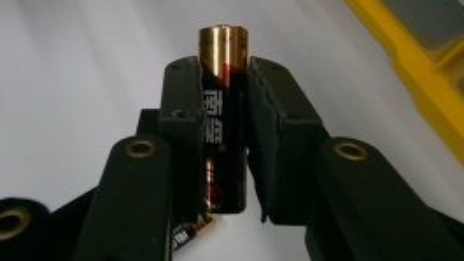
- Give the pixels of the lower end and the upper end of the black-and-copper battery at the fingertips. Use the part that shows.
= (229,213) and (222,25)
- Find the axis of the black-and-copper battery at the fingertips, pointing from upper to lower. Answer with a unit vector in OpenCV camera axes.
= x=0.03, y=1.00, z=0.08
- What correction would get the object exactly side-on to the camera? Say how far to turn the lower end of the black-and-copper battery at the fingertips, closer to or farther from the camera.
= turn it 3 degrees closer to the camera
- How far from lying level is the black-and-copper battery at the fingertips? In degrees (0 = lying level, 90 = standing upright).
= 17 degrees
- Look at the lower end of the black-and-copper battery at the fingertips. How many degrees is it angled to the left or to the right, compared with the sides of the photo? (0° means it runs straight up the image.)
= 2 degrees to the right
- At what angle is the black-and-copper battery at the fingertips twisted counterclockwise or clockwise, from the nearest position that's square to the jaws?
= 2 degrees counterclockwise
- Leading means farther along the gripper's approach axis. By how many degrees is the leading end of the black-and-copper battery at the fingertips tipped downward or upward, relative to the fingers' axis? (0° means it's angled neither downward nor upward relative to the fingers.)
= 67 degrees upward
